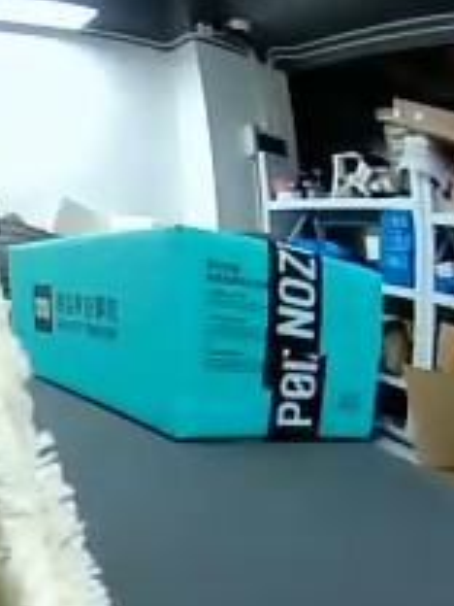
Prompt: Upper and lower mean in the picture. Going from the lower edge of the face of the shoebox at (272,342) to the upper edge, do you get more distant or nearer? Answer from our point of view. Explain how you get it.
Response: Normal (right, down, forward): [0.61, 0.07, -0.79]
Result: nearer

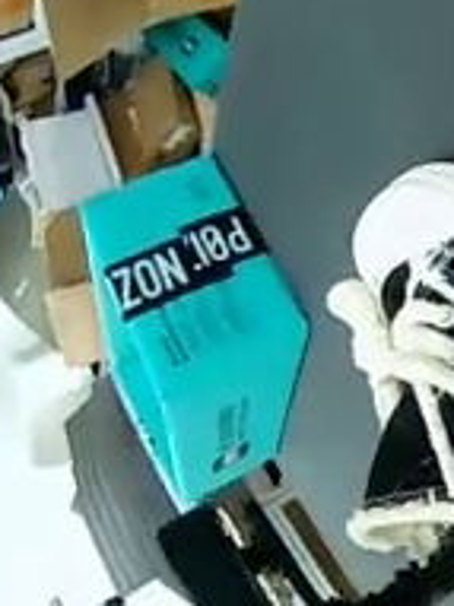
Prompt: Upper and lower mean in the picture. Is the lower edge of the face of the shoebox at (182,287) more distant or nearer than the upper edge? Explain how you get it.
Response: Normal (right, down, forward): [0.06, -0.52, -0.85]
Result: nearer

